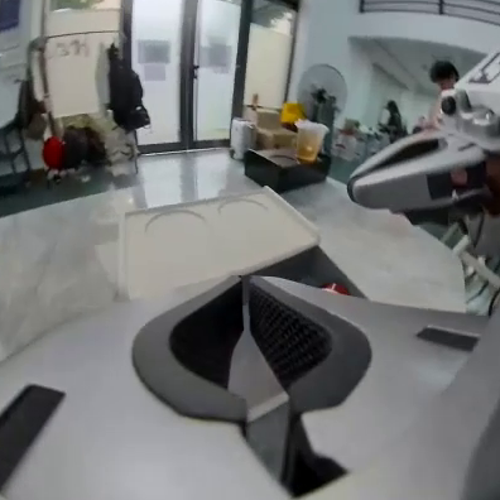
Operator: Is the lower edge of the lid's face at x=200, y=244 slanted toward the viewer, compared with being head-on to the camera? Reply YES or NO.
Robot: YES
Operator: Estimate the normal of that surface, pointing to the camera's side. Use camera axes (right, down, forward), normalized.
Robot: x=0.20, y=-0.65, z=-0.73
